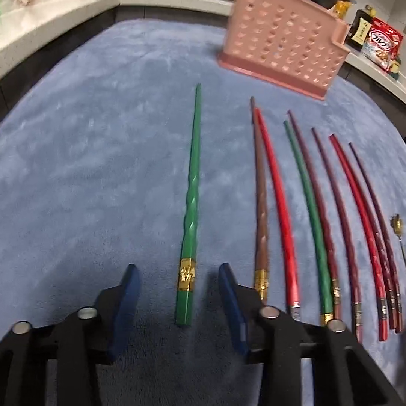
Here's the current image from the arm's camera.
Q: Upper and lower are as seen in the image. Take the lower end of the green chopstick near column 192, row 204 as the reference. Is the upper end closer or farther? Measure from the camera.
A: farther
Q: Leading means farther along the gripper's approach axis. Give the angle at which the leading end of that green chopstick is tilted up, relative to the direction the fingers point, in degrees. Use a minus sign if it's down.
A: 43
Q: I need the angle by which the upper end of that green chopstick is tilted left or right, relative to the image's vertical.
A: 4 degrees right
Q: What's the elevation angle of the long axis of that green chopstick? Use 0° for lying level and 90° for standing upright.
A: 0 degrees
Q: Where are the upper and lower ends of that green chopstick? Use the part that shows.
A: column 198, row 83 and column 183, row 325
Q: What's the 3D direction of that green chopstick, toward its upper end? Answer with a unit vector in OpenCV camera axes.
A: x=0.03, y=-0.84, z=0.54
